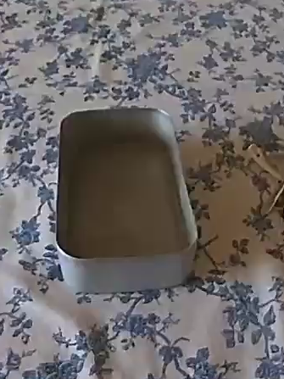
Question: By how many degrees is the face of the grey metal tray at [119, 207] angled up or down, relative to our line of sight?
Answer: Up by 42 degrees

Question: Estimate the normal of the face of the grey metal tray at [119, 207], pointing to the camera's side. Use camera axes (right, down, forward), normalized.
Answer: (0.01, -0.69, -0.72)

